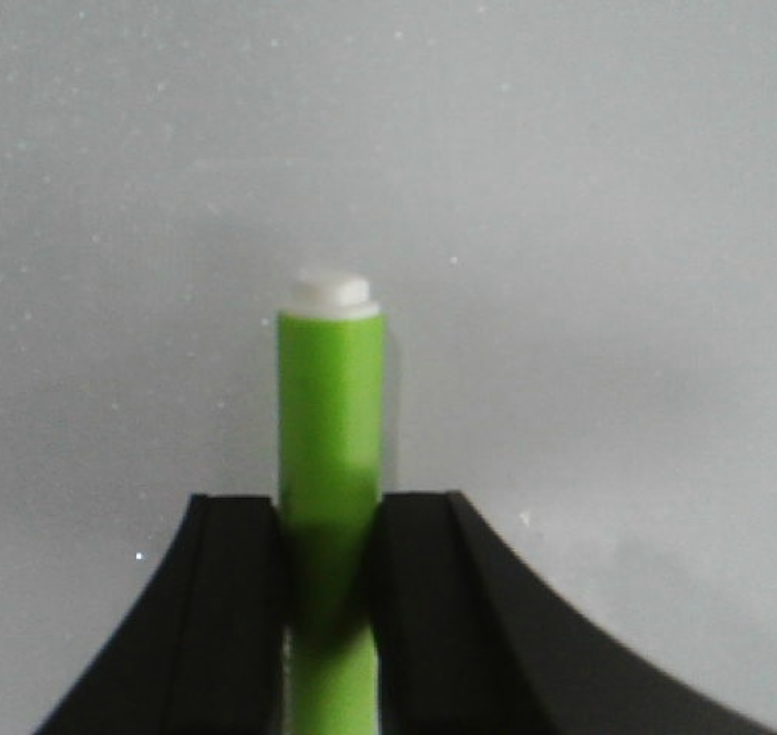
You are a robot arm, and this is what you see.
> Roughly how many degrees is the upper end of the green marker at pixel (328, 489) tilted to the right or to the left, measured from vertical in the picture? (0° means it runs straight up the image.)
0°
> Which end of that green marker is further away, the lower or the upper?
The lower end
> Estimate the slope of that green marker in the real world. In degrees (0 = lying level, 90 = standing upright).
5°
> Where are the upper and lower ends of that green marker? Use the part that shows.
(327, 273) and (328, 734)
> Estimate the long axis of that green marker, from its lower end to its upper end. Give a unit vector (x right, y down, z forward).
[0.02, -0.95, -0.30]
